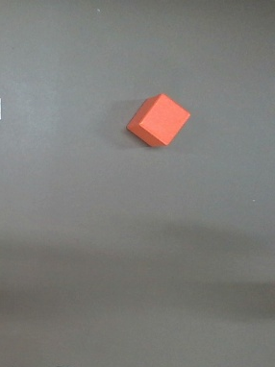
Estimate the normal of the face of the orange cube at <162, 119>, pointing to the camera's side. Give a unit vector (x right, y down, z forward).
(0.36, 0.08, -0.93)
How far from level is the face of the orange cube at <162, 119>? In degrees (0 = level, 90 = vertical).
1°.
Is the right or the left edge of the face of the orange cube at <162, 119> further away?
The right edge.
